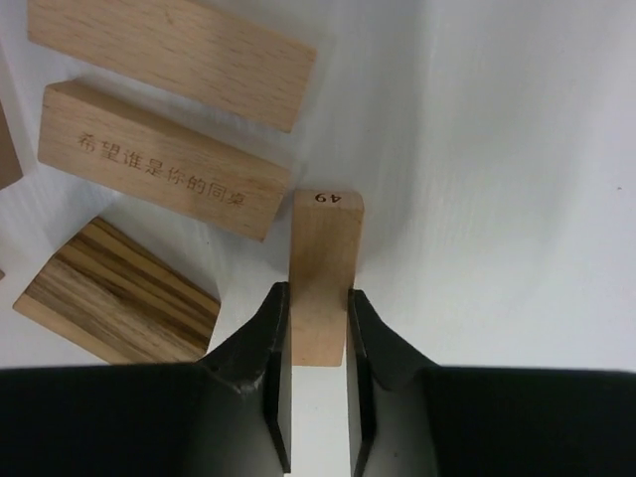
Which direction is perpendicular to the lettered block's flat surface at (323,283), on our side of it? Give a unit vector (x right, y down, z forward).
[0.02, 0.44, -0.90]
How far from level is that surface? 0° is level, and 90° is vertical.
3°
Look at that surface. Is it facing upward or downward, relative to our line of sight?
down
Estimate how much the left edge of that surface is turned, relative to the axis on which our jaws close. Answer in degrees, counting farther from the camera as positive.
-2
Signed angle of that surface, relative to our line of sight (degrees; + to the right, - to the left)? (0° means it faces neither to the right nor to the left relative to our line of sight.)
2
